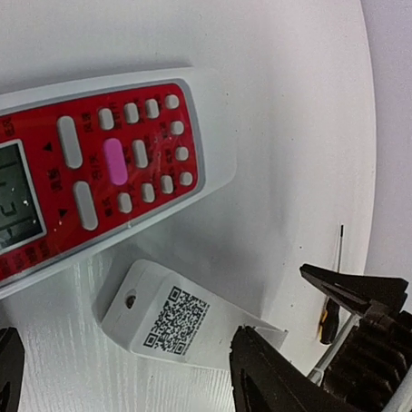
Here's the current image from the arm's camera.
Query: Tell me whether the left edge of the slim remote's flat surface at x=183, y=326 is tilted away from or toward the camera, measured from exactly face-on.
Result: Toward.
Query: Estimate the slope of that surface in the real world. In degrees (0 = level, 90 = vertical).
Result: 4 deg.
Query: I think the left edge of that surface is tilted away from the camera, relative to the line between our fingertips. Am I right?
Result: No.
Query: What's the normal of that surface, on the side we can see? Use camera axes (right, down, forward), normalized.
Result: [0.75, 0.06, -0.66]
